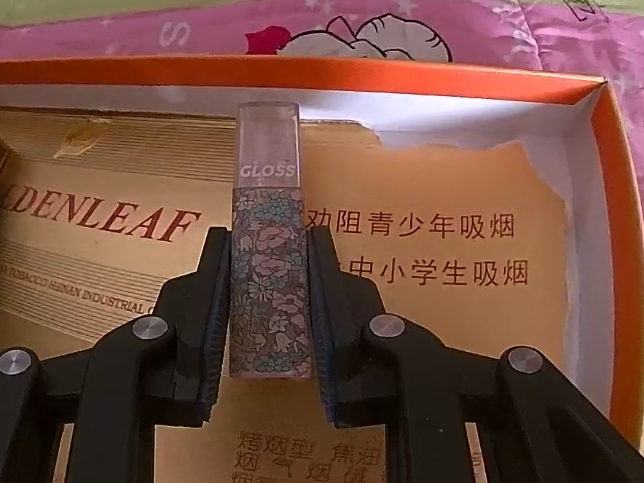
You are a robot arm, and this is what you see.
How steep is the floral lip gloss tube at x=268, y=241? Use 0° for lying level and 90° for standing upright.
4°.
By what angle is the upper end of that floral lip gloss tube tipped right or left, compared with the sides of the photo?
2° left.
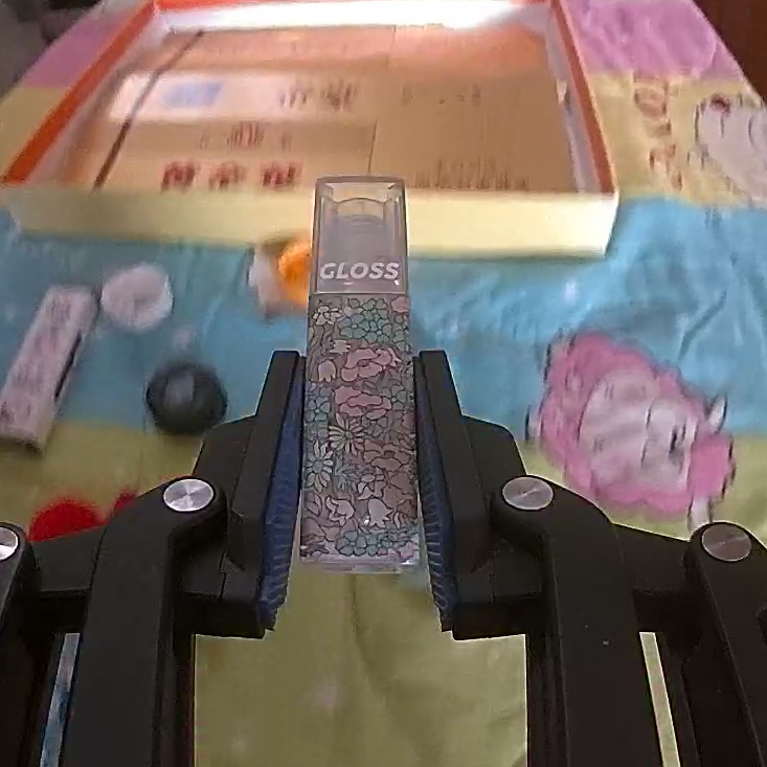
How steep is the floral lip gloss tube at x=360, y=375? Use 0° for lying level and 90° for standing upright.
3°.
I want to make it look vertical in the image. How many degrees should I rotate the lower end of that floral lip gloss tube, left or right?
Turn it 1° right.
